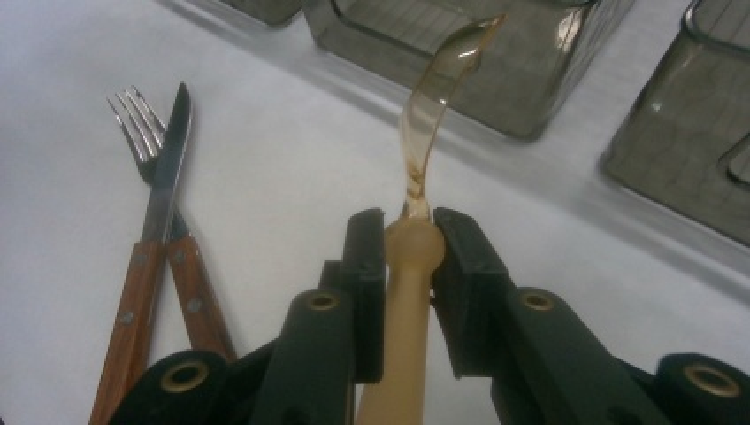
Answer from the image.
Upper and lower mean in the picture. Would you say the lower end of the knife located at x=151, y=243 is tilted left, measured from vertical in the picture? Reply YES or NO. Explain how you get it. Ends: lower x=108, y=423; upper x=189, y=86
Result: YES
